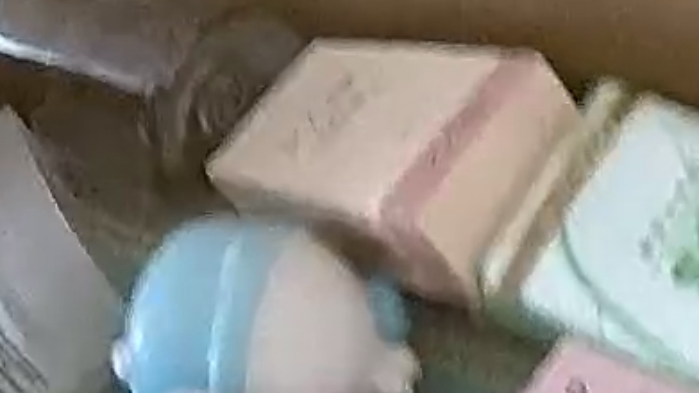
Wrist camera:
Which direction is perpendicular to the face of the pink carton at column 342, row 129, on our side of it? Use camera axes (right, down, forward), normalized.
[-0.58, -0.65, -0.49]
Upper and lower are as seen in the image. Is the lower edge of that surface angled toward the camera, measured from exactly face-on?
Yes
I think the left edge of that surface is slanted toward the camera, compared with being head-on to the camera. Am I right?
No
